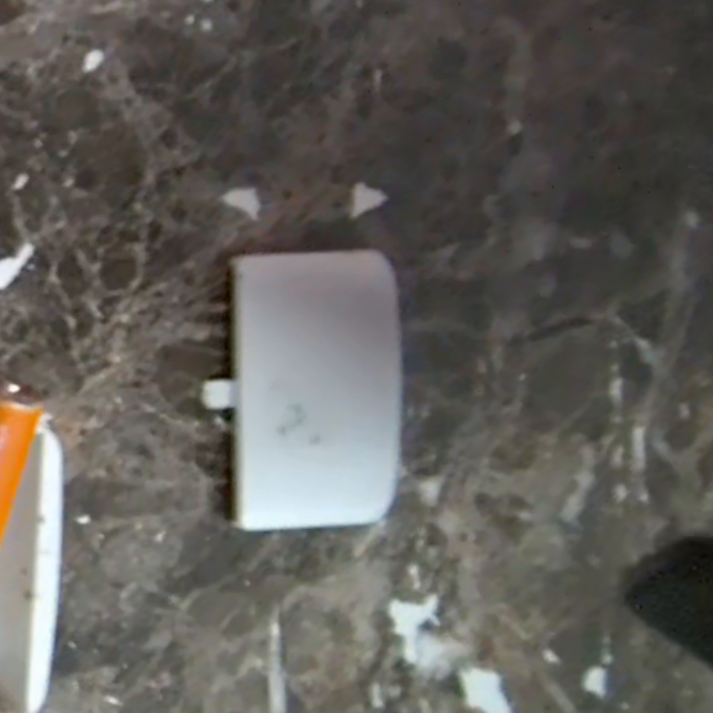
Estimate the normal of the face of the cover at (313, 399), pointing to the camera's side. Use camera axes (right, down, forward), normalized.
x=0.76, y=0.02, z=-0.65
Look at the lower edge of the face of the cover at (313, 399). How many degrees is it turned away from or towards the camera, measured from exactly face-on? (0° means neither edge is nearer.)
4° away
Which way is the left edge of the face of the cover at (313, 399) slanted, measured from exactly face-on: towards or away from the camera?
towards
